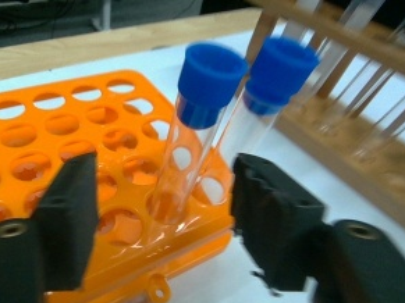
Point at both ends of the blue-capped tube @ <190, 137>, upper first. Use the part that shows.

<219, 44> and <164, 223>

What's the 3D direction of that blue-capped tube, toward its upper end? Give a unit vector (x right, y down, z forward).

(0.24, -0.69, -0.68)

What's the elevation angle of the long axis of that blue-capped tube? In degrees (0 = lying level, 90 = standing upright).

89°

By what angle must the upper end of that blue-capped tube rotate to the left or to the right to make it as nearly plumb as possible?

0°

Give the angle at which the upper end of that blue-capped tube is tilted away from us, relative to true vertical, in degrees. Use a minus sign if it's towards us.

-1

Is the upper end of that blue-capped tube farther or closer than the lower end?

closer

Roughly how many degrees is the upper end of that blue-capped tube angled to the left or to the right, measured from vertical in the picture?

17° right

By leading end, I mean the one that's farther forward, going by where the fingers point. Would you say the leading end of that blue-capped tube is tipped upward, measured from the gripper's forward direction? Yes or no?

no

